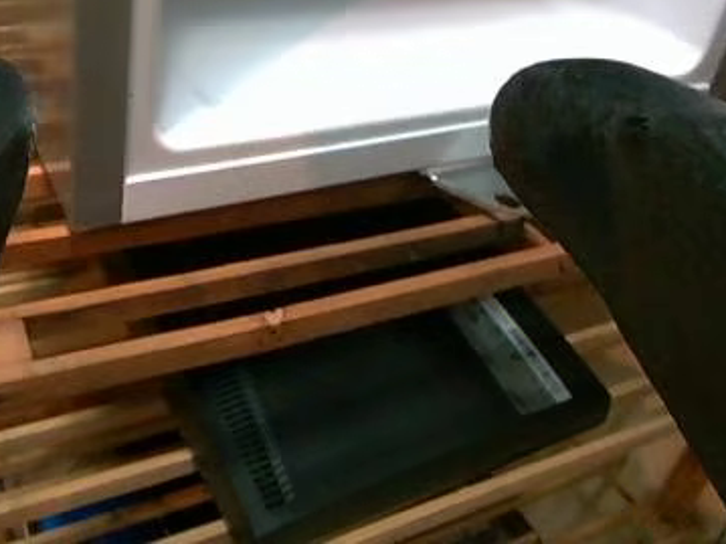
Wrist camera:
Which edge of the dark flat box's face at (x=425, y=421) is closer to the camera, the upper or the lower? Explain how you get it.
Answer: Normal (right, down, forward): [0.24, -0.69, -0.69]
Result: the lower edge
